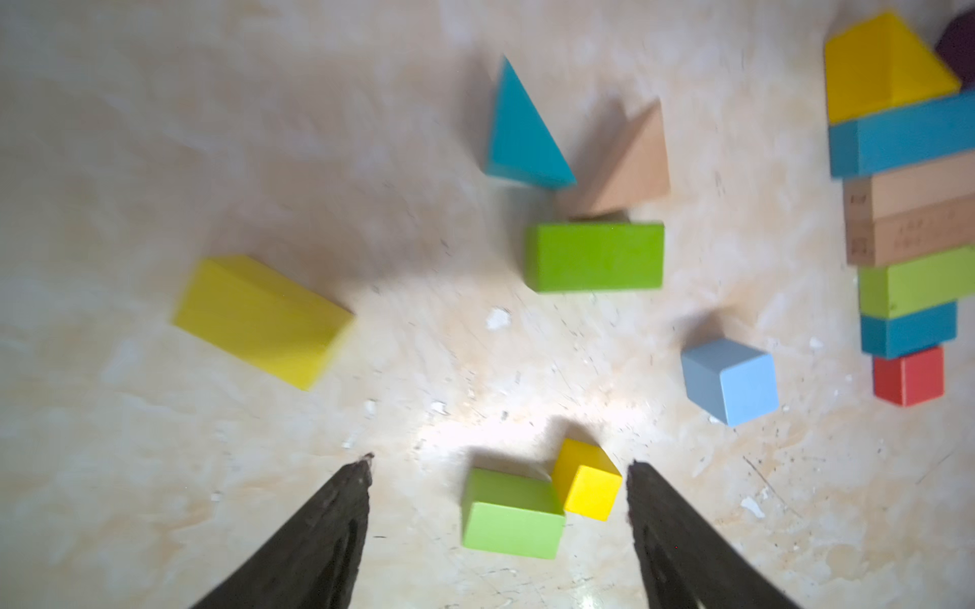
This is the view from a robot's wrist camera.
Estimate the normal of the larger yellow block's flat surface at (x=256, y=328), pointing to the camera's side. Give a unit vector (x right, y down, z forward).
[0.12, 0.17, -0.98]
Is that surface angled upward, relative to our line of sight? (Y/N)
N
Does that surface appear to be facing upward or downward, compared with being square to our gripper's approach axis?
up
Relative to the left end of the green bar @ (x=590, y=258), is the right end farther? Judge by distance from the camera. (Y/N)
Y
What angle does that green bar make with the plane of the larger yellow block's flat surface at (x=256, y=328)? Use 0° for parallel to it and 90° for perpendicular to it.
1°
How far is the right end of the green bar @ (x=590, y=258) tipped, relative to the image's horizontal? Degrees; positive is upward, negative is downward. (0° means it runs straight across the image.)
2
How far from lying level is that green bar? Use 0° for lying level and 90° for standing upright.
0°
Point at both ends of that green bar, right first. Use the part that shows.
(x=664, y=255) and (x=525, y=261)
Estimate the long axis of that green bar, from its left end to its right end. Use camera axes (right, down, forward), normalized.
[0.99, -0.05, 0.11]
